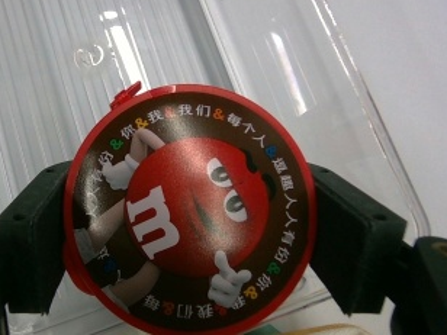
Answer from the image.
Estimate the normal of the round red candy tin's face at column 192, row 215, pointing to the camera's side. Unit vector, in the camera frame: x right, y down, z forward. (0.22, -0.07, -0.97)
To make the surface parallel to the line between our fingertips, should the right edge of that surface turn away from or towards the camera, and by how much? 0°
